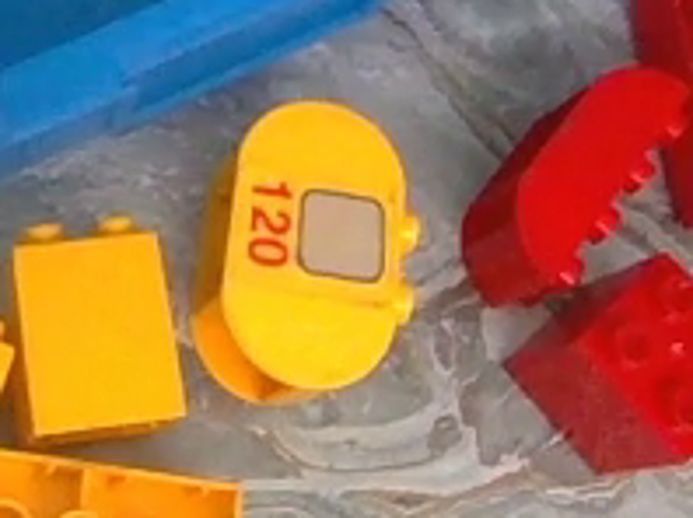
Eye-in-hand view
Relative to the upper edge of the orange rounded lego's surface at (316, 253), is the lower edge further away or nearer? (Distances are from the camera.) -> Nearer.
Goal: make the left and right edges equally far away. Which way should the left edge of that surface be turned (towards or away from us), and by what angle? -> Turn it away from us by 17 deg.
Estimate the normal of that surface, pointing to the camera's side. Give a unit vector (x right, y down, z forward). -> x=0.31, y=-0.21, z=-0.93
